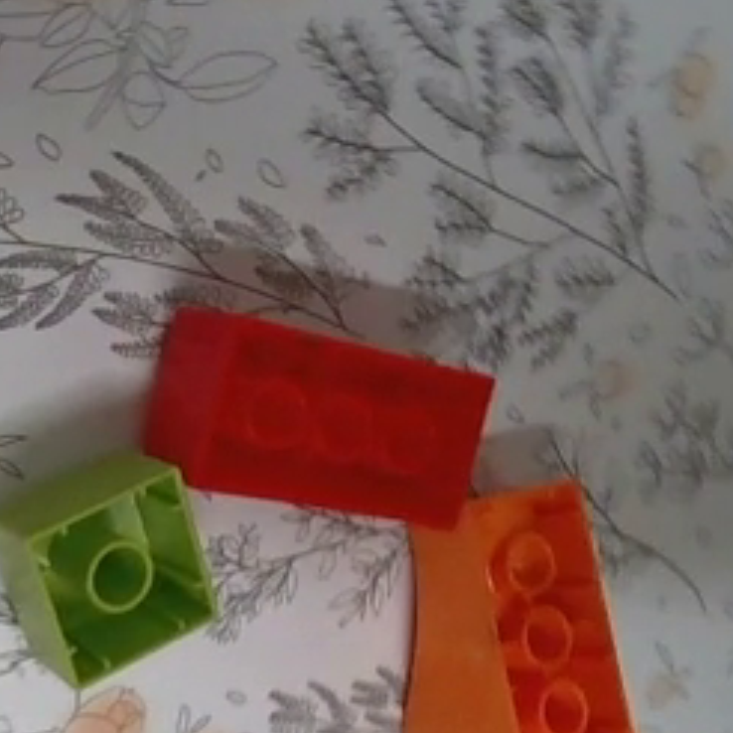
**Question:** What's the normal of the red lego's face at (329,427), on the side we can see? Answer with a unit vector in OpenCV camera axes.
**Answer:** x=0.65, y=0.14, z=-0.75

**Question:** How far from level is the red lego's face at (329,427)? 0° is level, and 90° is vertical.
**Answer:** 1°

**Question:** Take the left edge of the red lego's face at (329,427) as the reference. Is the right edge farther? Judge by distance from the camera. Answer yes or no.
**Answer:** yes

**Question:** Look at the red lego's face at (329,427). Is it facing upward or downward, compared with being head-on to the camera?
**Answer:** down

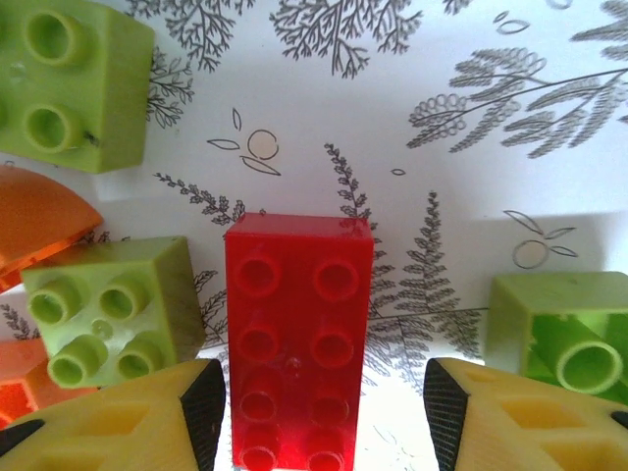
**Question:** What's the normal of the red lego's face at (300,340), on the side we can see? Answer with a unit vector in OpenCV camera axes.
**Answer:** x=-0.03, y=0.29, z=-0.96

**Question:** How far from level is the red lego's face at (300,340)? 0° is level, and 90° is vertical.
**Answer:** 1°

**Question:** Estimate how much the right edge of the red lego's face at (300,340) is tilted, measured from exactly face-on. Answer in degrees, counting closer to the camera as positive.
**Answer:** 4

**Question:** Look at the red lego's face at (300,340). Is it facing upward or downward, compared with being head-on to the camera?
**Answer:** down

